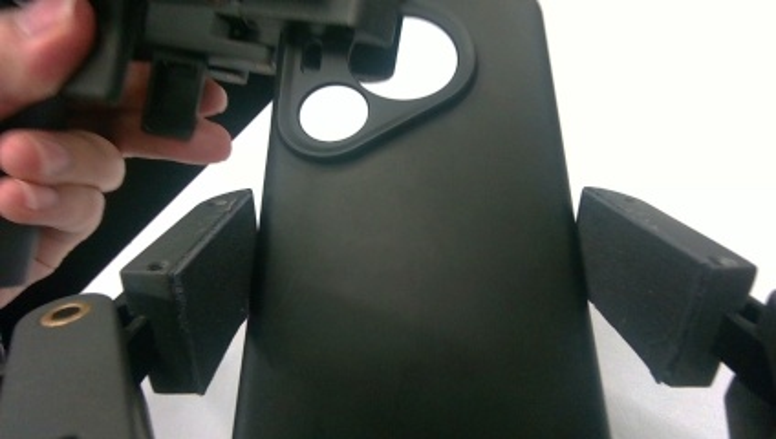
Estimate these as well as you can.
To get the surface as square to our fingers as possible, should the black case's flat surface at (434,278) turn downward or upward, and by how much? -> turn it 38° down
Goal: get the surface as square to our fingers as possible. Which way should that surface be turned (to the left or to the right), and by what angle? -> turn it 1° right
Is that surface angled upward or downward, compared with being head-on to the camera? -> up
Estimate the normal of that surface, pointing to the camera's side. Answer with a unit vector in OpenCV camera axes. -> [0.00, -0.34, -0.94]
